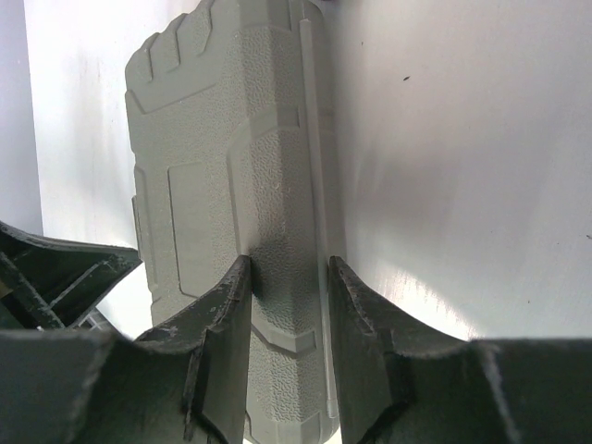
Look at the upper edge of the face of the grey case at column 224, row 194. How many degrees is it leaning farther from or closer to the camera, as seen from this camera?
7 degrees closer to the camera
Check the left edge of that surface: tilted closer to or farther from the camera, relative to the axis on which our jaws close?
farther from the camera
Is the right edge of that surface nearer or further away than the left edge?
nearer
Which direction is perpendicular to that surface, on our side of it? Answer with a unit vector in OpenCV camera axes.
(-0.67, 0.13, -0.73)
